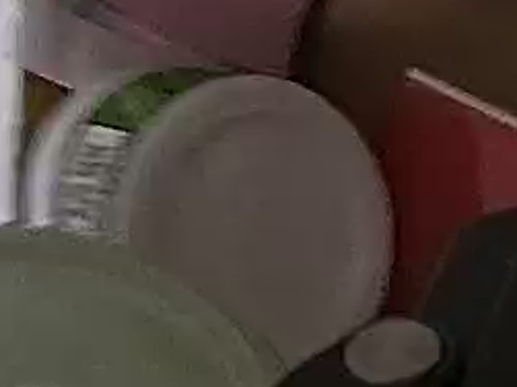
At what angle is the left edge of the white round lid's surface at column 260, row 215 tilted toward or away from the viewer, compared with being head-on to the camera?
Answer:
toward the viewer by 29°
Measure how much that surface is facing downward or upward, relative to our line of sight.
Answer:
downward by 5°
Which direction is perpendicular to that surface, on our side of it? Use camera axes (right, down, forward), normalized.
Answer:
(0.48, 0.07, -0.87)
